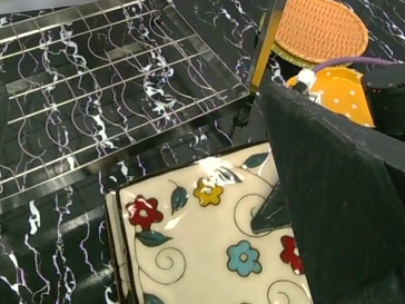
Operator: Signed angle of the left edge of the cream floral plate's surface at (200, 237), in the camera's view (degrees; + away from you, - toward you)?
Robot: -7
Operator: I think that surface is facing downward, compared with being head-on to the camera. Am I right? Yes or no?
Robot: no
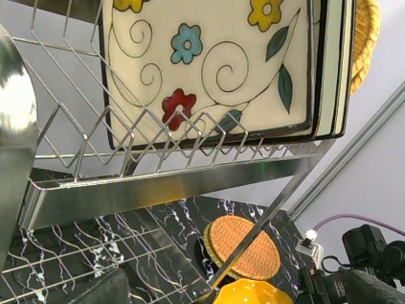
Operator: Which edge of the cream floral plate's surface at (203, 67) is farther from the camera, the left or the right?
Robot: the left edge
